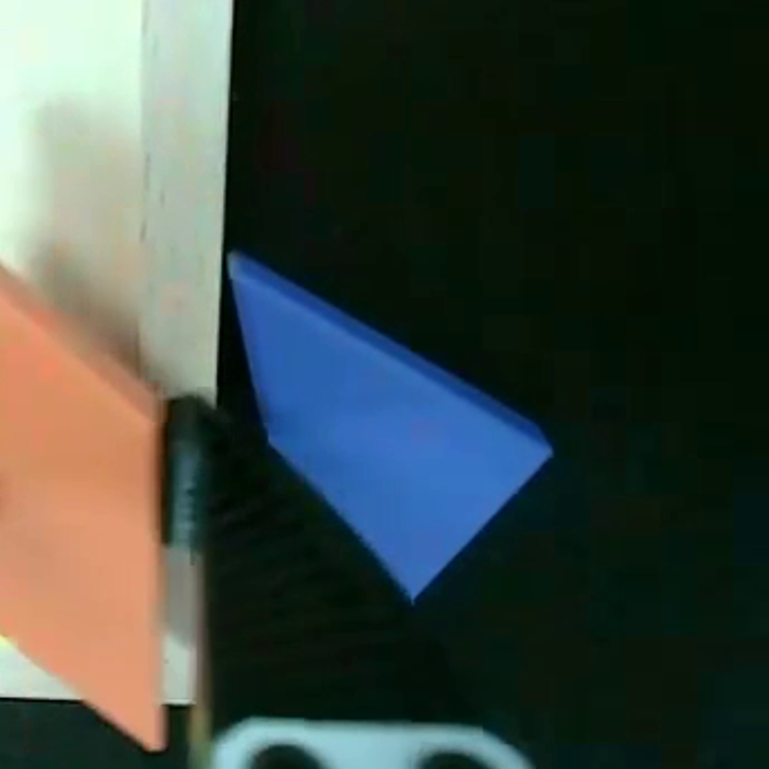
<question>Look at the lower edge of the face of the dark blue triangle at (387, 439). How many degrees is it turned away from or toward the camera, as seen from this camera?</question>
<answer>32 deg away from the camera</answer>
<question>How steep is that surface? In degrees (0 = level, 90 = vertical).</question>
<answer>8 deg</answer>
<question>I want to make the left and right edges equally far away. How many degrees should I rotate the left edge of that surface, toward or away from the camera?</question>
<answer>turn it 7 deg away from the camera</answer>
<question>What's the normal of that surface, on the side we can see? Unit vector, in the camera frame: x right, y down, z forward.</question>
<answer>x=0.10, y=0.48, z=-0.87</answer>
